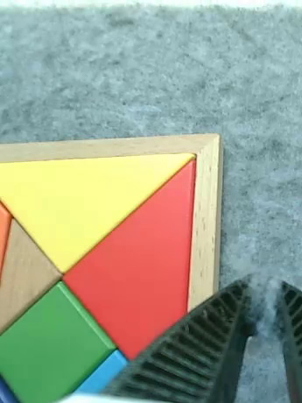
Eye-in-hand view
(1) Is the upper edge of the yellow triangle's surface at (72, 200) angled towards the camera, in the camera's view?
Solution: Nope
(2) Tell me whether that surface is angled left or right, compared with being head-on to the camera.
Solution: Left
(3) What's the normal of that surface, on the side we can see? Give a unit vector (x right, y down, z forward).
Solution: x=-0.35, y=-0.36, z=-0.87
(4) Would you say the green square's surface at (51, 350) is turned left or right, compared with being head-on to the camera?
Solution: Left
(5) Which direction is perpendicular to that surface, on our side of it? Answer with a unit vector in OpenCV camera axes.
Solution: x=-0.35, y=-0.34, z=-0.87
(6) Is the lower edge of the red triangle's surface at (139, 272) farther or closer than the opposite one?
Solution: Closer
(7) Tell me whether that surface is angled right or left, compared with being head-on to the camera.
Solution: Left
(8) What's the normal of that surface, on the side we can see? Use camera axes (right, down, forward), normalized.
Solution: x=-0.34, y=-0.35, z=-0.88
